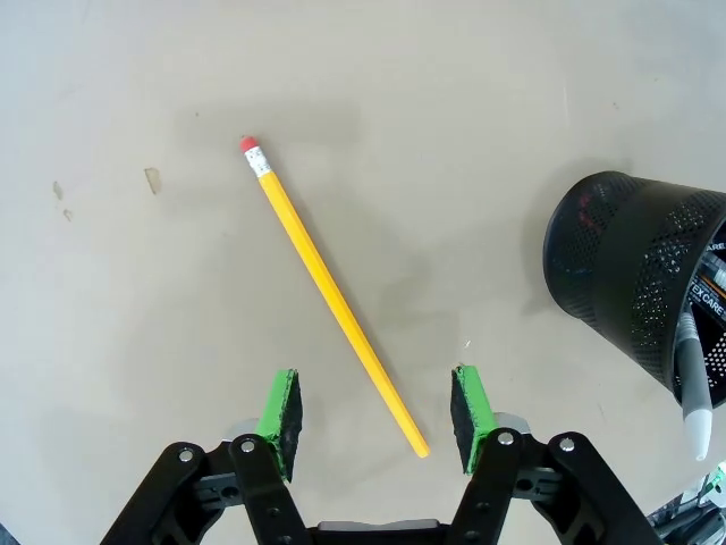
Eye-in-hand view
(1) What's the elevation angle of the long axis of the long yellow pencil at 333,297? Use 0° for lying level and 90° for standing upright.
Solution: 0°
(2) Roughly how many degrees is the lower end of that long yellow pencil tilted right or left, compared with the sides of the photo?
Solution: Right by 29°
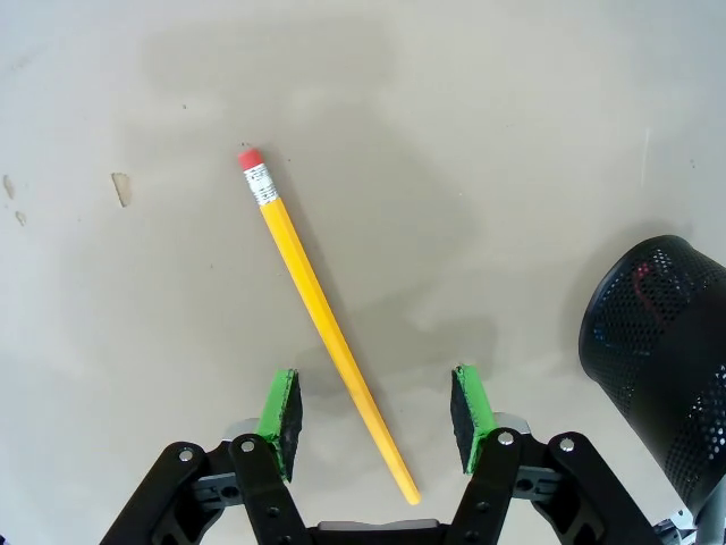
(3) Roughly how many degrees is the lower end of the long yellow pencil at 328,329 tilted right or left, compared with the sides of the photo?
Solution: Right by 26°
